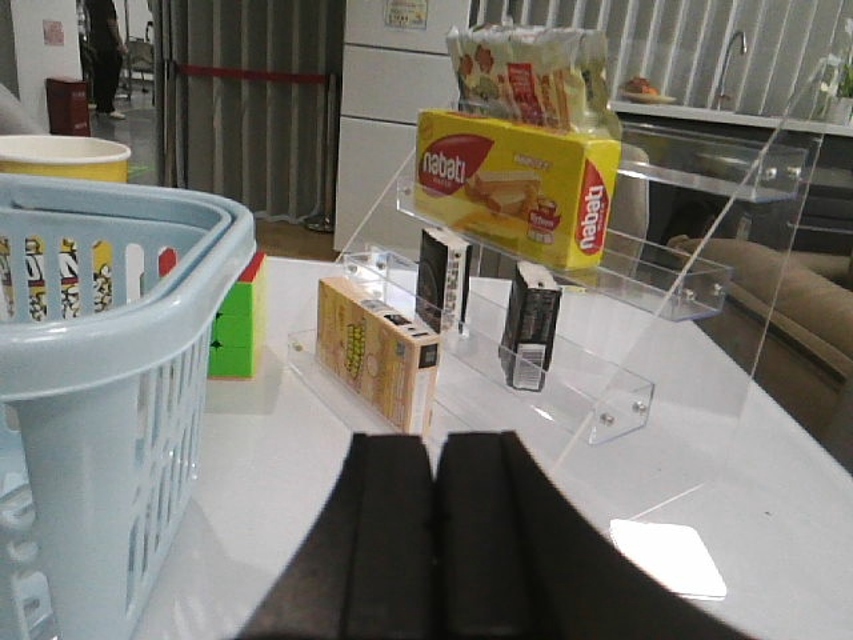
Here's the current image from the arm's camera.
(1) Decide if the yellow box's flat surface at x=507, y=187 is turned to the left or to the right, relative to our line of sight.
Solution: Left
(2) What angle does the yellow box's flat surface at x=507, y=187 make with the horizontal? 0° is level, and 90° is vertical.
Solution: 89°
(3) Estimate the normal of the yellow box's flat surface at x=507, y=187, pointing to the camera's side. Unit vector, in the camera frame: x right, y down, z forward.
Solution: x=-0.81, y=0.16, z=-0.57
